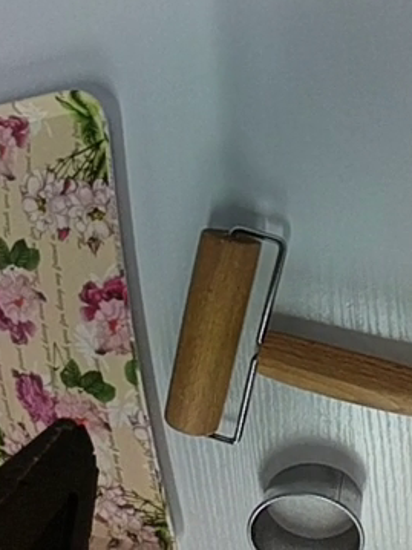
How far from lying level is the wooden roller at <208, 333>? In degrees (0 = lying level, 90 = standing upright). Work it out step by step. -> Ends: lower <190, 434>; upper <228, 232>
Axis, upper to lower (right, down, forward): [-0.19, 0.96, 0.22]
Up: [-0.32, 0.17, -0.93]
Result: 1 degree
